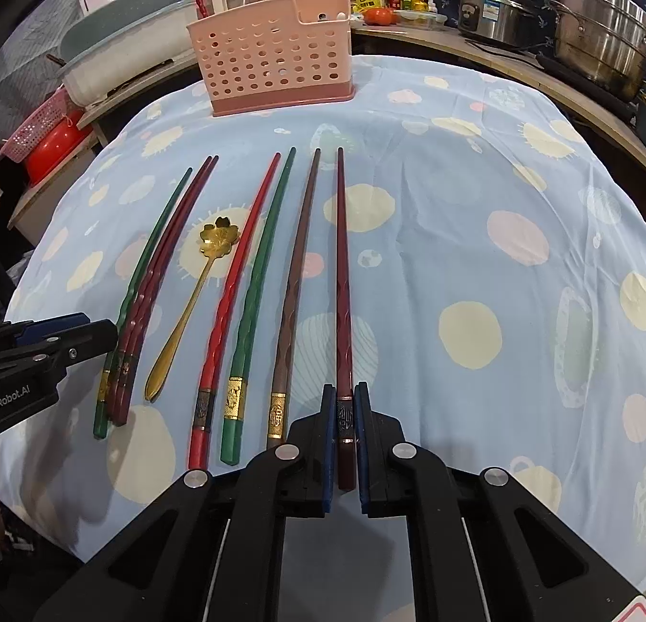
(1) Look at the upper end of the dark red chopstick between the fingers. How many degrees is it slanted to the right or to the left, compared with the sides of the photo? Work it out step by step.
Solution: Ends: upper 340,147; lower 347,490
Result: 1 degree to the left
